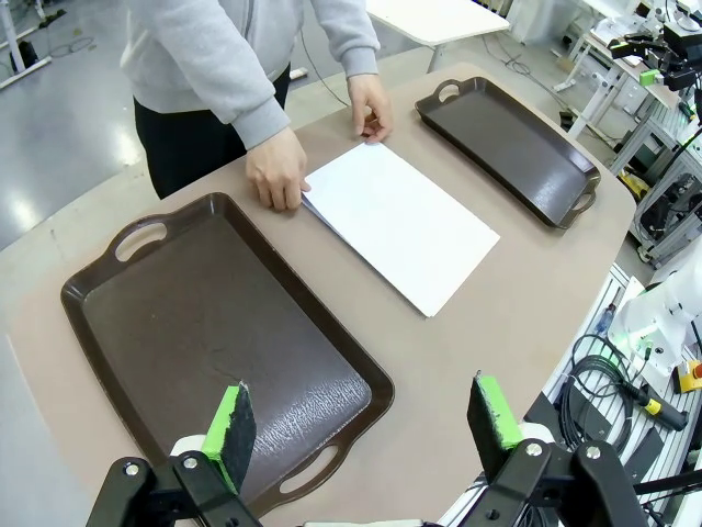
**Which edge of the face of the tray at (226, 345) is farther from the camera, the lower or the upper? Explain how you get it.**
Normal (right, down, forward): x=0.17, y=-0.50, z=-0.85
Result: Upper

